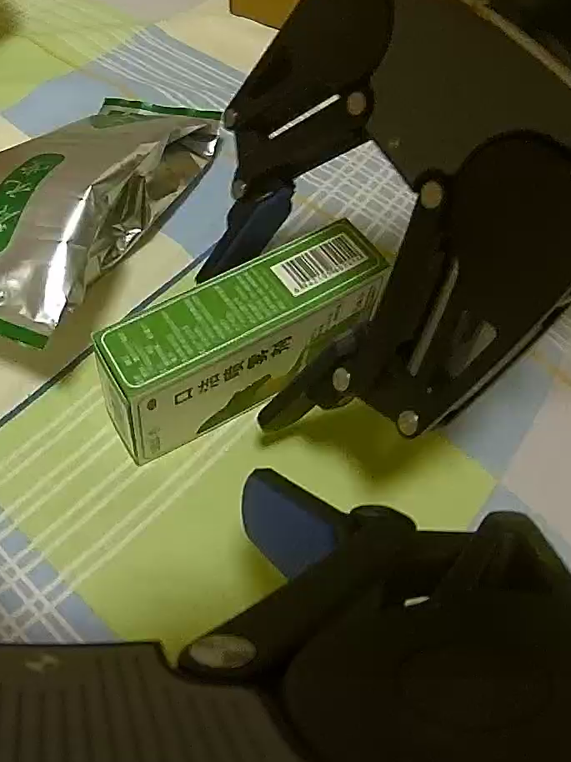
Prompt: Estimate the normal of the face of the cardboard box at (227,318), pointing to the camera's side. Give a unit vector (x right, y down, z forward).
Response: x=0.18, y=-0.45, z=-0.87

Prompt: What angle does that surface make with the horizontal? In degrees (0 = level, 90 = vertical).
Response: 2°.

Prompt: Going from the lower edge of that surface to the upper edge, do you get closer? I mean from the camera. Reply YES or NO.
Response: NO

